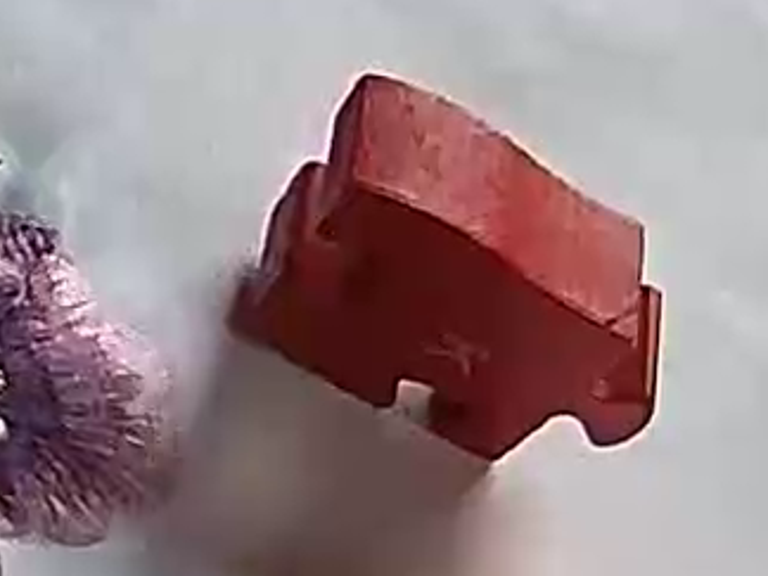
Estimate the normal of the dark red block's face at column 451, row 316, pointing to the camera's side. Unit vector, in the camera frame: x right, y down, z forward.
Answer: [-0.17, 0.77, -0.61]
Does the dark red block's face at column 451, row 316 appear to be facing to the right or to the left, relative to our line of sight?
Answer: Left
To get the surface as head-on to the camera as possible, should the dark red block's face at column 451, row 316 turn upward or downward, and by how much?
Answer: Turn it up by 52 degrees
